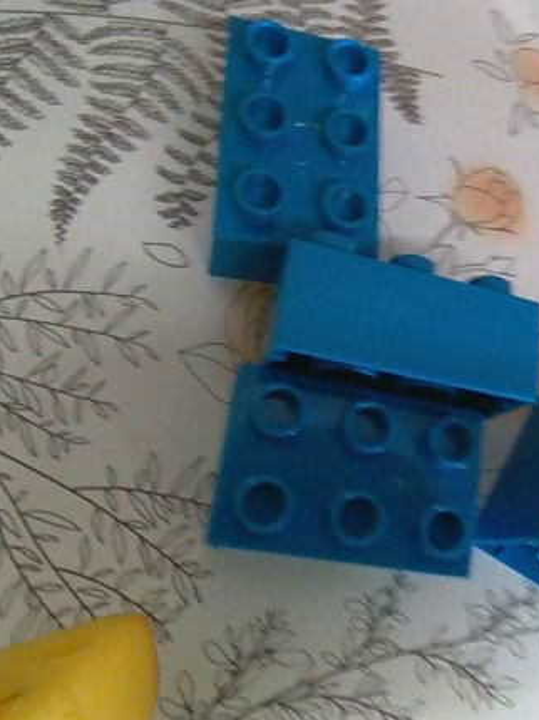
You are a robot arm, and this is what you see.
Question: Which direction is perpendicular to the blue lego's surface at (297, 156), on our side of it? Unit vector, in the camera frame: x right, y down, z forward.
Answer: (0.12, -0.25, -0.96)

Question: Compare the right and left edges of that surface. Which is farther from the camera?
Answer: Right

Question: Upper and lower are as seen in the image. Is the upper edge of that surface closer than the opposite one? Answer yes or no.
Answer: No

